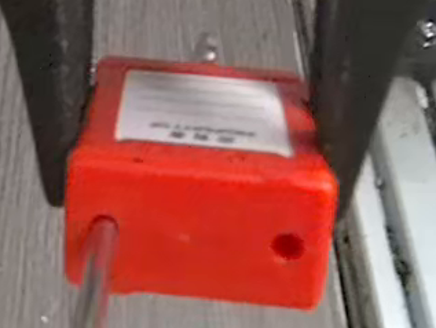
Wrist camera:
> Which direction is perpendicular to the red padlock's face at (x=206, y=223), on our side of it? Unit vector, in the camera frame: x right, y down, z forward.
x=0.00, y=0.46, z=-0.89
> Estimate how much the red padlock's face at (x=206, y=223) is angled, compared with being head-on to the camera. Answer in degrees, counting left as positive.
1
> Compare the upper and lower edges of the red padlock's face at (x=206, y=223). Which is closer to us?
upper
